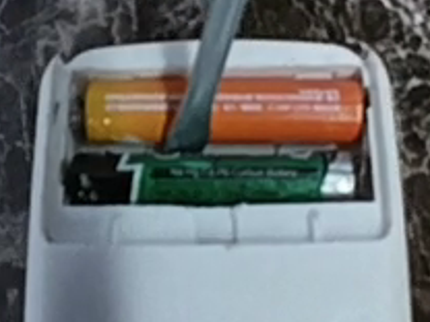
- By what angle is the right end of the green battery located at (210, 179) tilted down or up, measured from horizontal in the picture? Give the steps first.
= Ends: right (356, 178); left (65, 180)
Result: 0 deg
